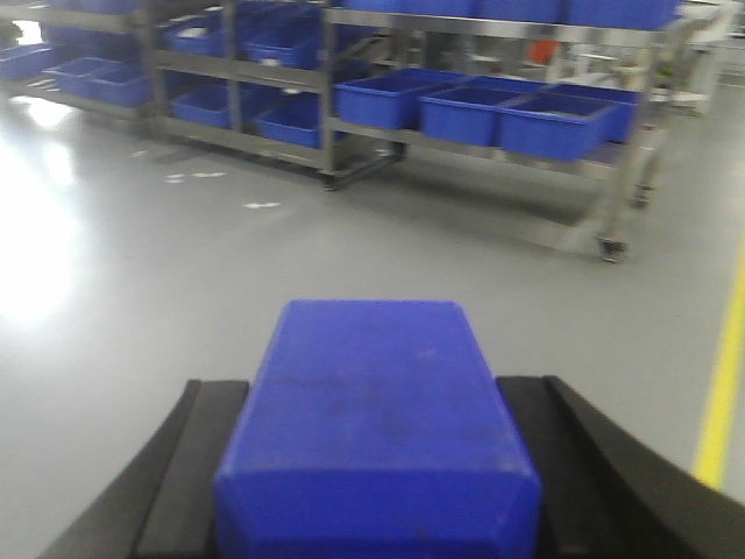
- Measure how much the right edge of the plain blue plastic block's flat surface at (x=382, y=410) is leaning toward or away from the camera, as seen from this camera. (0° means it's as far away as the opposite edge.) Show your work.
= Normal (right, down, forward): (0.00, -0.92, -0.38)
Result: away from the camera by 1°
